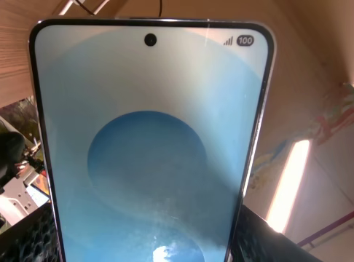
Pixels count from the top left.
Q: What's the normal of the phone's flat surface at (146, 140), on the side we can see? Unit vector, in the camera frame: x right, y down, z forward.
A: [0.11, 0.30, -0.95]
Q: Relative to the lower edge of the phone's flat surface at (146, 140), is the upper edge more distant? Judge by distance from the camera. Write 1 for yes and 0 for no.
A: 0
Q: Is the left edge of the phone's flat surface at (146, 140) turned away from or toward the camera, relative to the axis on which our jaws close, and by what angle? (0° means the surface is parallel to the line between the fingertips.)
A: away by 1°
